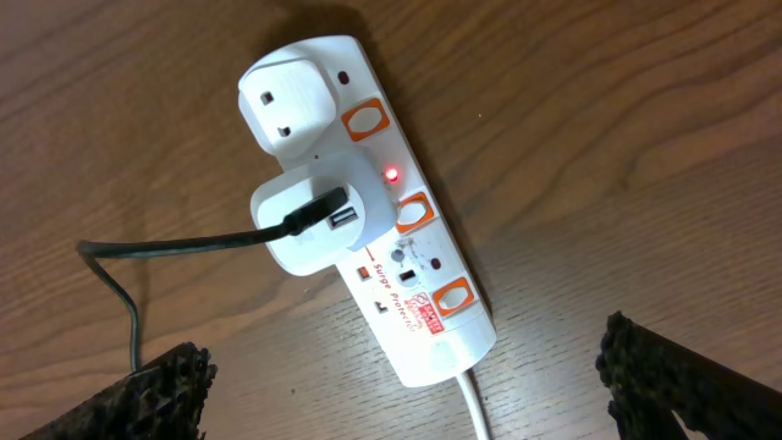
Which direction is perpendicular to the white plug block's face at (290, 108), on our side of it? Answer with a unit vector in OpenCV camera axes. [-0.14, 0.35, -0.93]
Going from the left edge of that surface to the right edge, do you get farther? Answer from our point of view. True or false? False
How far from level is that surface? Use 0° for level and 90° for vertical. 4 degrees
